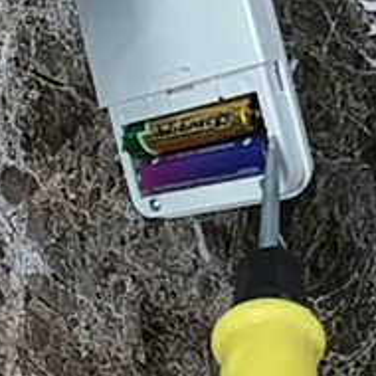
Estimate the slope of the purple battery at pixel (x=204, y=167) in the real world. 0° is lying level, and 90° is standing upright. 42°.
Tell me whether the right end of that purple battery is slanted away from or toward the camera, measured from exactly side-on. Toward.
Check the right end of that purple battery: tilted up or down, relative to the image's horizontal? Up.
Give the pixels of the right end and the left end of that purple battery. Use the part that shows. (x=269, y=152) and (x=140, y=181)
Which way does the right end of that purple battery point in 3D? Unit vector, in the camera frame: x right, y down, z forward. [0.82, -0.17, -0.55]
